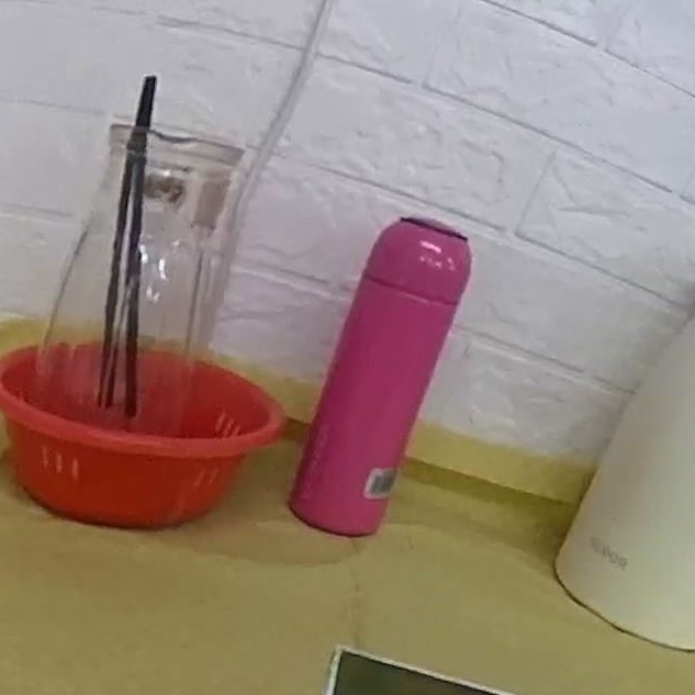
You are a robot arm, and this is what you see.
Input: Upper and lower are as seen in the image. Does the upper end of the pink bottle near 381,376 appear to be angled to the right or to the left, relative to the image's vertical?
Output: right
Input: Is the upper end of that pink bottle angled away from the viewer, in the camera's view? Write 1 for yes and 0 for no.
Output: 0
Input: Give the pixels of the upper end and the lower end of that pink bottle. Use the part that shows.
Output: 442,225 and 326,530
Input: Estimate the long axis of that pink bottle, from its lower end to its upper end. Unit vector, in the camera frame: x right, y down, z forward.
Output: x=0.32, y=-0.93, z=-0.14
